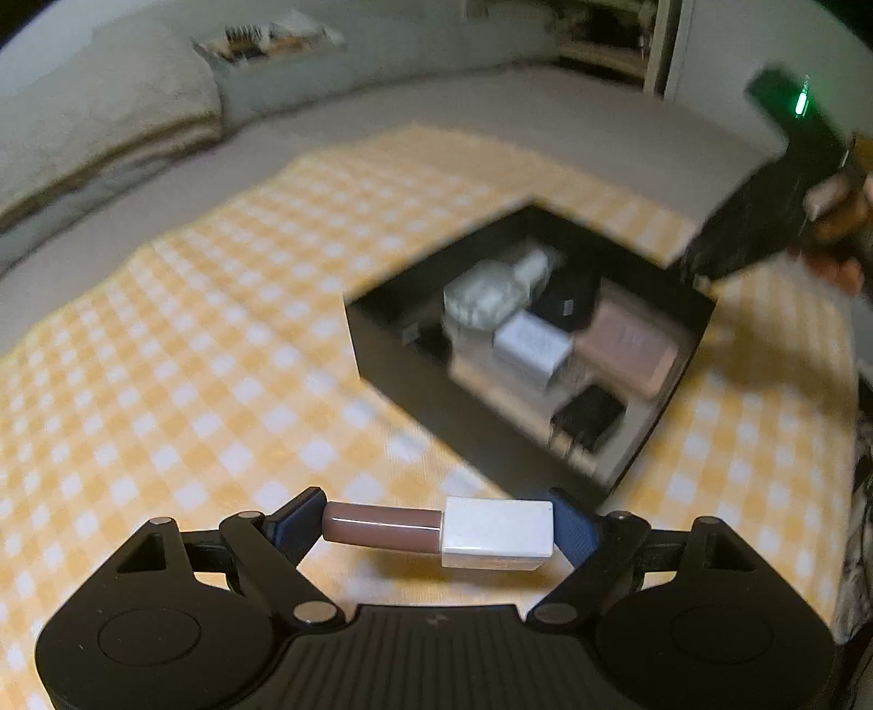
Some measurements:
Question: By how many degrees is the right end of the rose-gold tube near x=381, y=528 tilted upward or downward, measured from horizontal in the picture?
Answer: 7 degrees down

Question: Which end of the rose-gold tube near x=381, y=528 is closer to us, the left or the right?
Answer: right

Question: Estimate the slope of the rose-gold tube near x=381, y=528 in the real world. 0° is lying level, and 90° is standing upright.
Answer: 3 degrees

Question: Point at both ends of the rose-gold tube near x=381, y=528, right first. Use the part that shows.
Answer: x=441, y=535 and x=322, y=520

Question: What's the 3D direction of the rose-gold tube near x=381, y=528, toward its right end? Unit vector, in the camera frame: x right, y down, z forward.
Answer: [0.99, 0.06, -0.10]

